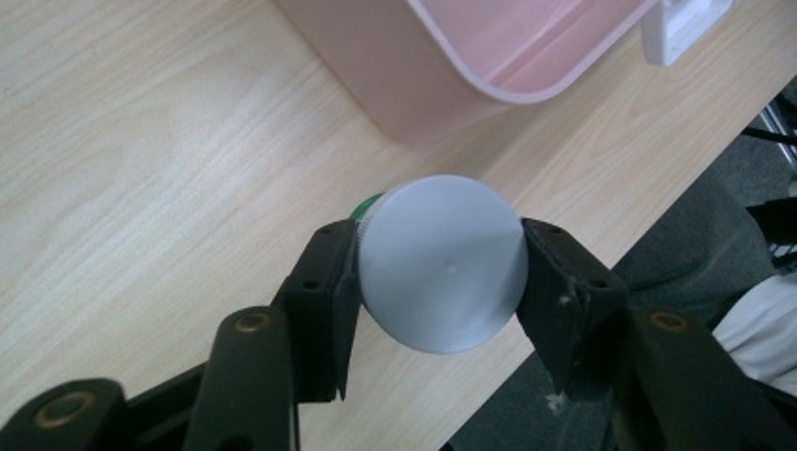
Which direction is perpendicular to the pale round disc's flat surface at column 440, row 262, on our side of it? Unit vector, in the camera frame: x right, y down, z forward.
[0.09, -0.01, -1.00]
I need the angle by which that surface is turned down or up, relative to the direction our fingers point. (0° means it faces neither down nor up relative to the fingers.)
up by 18 degrees
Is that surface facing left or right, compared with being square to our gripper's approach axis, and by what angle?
right by 6 degrees
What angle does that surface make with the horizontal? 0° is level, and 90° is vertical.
9 degrees
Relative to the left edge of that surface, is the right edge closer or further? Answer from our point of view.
further
